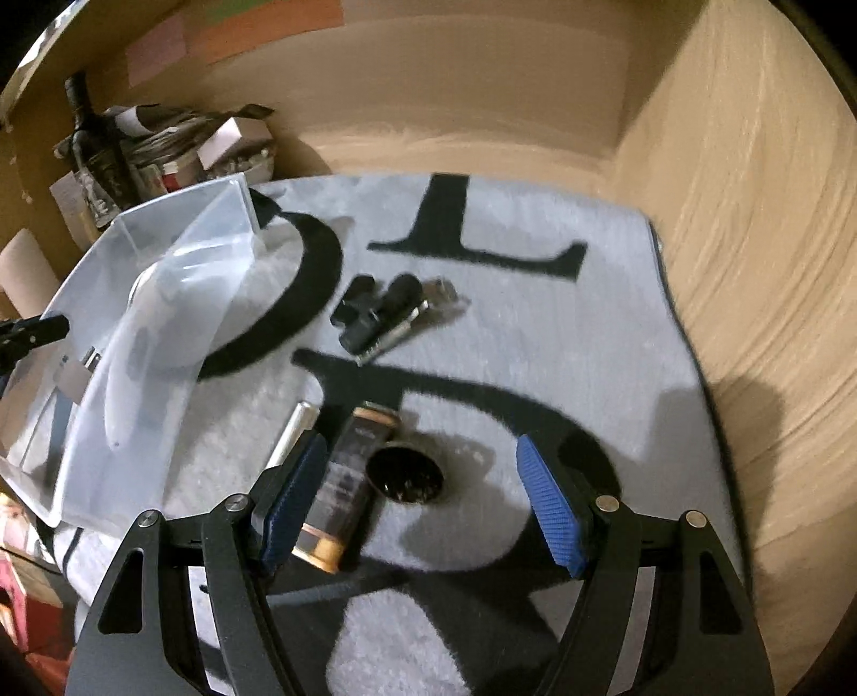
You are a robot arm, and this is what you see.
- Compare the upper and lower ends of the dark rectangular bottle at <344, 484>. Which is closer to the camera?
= The lower end.
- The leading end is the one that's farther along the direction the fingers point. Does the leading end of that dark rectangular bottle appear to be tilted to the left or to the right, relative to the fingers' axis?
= To the right.
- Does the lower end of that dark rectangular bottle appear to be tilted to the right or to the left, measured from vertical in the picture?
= To the left.
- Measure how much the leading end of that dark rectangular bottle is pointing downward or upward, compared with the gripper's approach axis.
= Upward by 39°.
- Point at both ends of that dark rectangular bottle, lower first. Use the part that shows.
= <311, 565> and <379, 403>
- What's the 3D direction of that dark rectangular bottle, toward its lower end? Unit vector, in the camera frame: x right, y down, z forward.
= x=-0.29, y=0.75, z=-0.59
